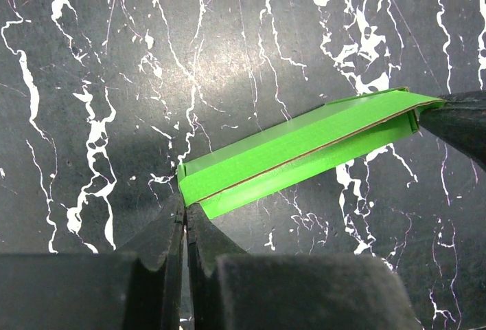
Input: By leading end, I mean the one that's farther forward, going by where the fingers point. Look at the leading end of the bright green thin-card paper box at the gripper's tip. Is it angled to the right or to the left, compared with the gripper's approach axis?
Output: to the right
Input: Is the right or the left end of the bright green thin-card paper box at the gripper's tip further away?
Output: the right end
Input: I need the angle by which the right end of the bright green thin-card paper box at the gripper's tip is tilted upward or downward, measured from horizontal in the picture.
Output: 23° upward
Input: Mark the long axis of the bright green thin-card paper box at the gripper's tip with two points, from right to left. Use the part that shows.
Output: column 440, row 94 and column 185, row 201
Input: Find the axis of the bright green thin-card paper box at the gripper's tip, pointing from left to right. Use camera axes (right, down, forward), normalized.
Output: (0.91, -0.39, 0.14)
